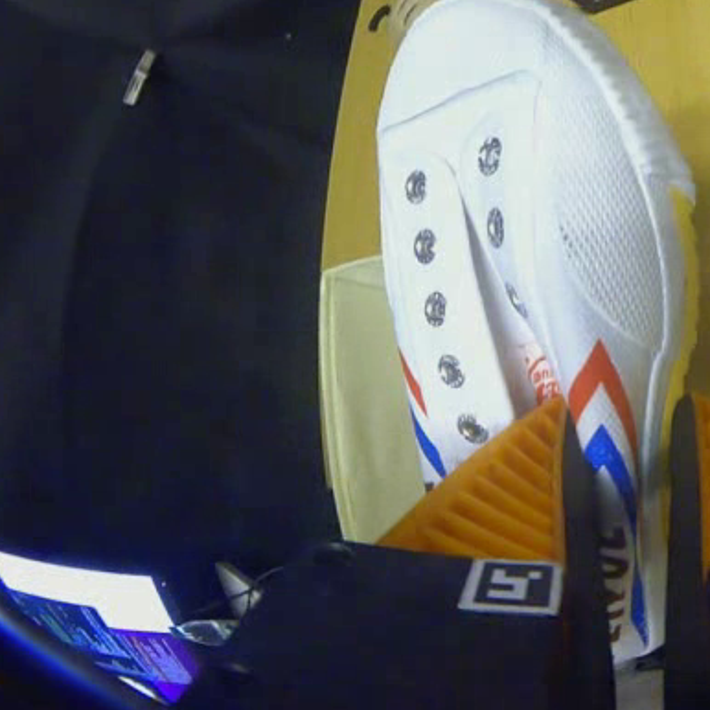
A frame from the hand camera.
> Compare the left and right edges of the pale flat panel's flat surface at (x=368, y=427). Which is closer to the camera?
Left.
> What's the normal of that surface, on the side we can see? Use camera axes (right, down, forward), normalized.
(0.40, -0.02, -0.91)
